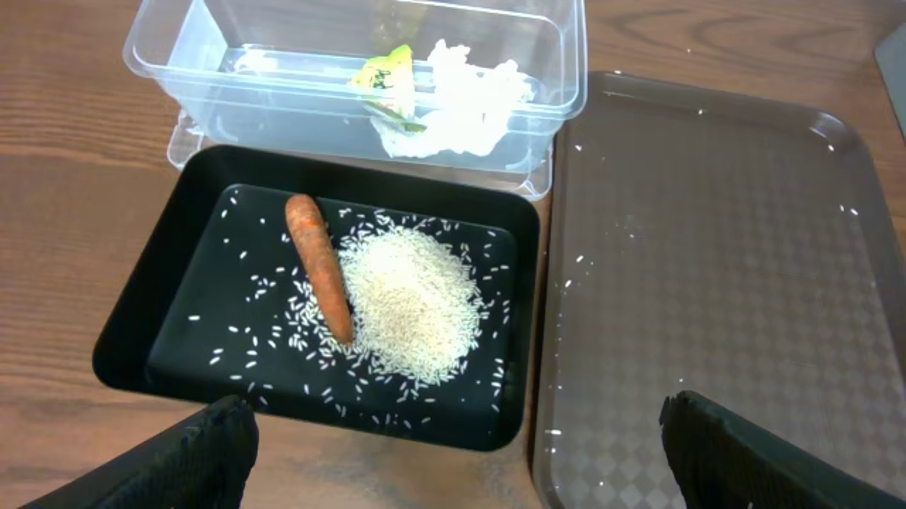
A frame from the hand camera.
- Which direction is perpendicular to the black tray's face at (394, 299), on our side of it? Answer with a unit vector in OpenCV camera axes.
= x=0.07, y=-0.42, z=-0.90
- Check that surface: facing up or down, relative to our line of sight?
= up
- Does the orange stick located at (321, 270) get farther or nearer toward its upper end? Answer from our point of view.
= farther
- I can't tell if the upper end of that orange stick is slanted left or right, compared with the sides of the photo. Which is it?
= left
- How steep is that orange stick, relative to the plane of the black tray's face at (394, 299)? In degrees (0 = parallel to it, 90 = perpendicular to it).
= 6°
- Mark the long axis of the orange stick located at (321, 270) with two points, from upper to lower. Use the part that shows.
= (297, 195) and (346, 344)
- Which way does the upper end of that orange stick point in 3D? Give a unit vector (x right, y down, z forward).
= x=-0.37, y=-0.89, z=0.27
